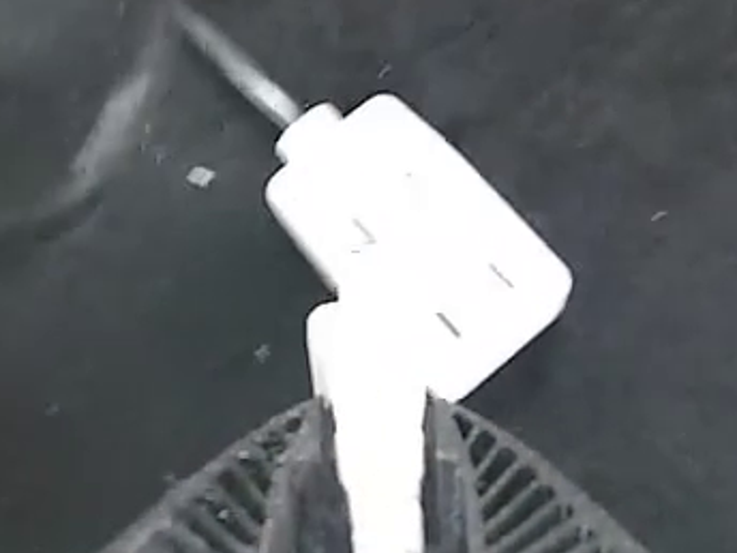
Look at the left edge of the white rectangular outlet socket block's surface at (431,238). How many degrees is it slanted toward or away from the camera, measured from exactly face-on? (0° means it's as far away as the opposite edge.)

Away by 1°.

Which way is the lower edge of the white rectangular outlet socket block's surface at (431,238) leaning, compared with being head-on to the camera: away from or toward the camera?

Toward.

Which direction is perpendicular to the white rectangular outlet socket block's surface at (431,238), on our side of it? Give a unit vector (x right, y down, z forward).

(-0.07, -0.17, -0.98)

